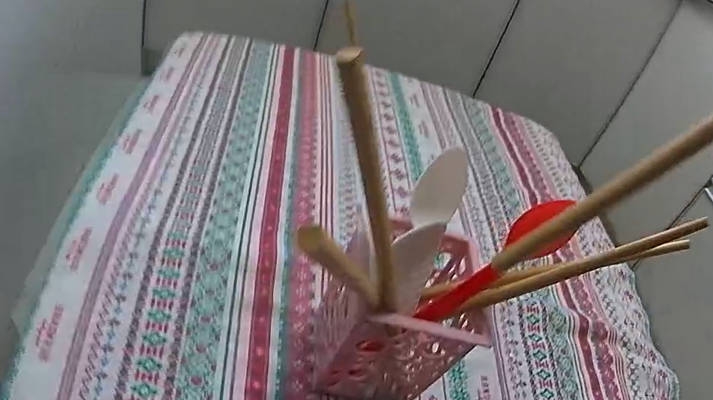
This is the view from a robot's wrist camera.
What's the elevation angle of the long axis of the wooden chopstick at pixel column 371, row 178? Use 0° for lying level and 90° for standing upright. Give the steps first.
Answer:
Ends: lower column 389, row 311; upper column 346, row 47
Axis, upper to lower (right, down, forward): (0.13, 0.72, 0.68)
Up: (0.32, -0.72, -0.61)
Result: 63 deg
